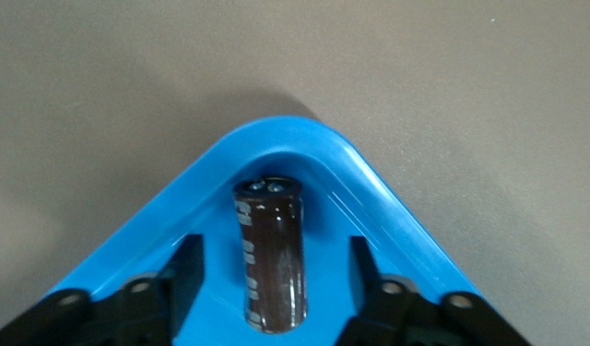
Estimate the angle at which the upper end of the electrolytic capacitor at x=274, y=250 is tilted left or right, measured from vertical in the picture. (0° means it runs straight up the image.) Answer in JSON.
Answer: {"direction": "left", "degrees": 3}
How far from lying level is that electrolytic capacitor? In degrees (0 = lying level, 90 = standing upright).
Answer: 0 degrees
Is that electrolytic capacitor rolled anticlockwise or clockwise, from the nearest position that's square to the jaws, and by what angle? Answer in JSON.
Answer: {"direction": "anticlockwise", "degrees": 1}
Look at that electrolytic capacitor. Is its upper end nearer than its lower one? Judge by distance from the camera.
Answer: yes
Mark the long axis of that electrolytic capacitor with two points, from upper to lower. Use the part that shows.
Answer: x=269, y=176 and x=279, y=333
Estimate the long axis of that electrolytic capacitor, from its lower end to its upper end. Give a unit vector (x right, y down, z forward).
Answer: (-0.04, -0.95, -0.30)
